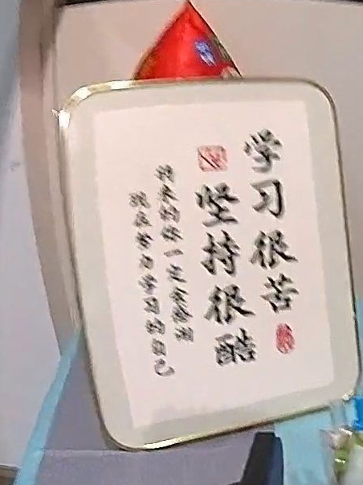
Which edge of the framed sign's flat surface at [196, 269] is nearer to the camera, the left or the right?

Left.

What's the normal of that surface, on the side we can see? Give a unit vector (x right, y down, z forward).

x=0.14, y=-0.04, z=-0.99

